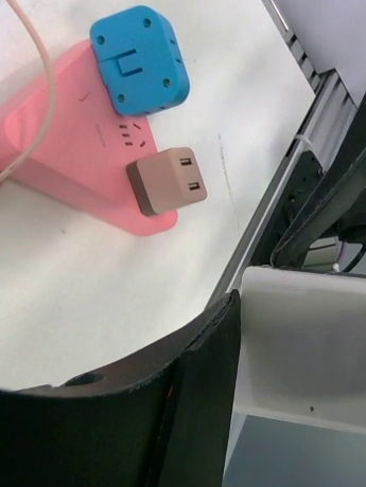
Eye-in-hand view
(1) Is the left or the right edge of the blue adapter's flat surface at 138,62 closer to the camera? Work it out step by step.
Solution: Normal (right, down, forward): [-0.43, 0.21, -0.88]
Result: right
